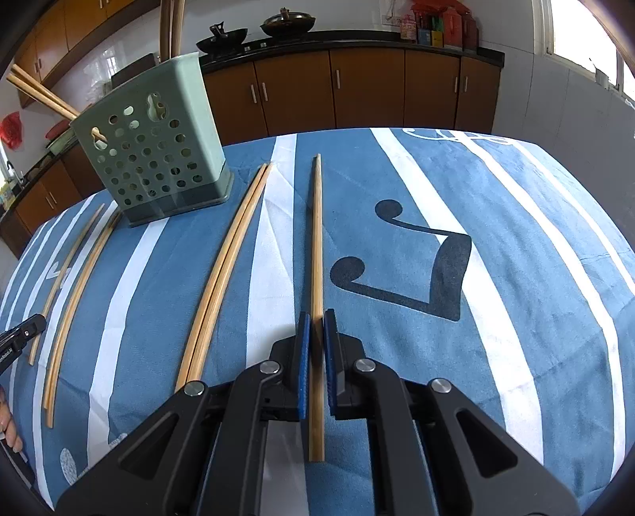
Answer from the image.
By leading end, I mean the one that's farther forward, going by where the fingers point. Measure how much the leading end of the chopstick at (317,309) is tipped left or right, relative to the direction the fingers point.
0 degrees
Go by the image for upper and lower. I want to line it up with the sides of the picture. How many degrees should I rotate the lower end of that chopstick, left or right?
0 degrees
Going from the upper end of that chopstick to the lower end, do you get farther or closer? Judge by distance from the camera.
closer
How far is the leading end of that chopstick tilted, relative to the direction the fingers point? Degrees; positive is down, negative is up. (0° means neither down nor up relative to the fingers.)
-35
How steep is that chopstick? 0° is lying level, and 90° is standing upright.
0 degrees
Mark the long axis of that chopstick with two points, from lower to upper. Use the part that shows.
(316,461) and (317,153)
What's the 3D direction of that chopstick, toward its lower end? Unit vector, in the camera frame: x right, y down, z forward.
[0.00, 0.77, -0.64]
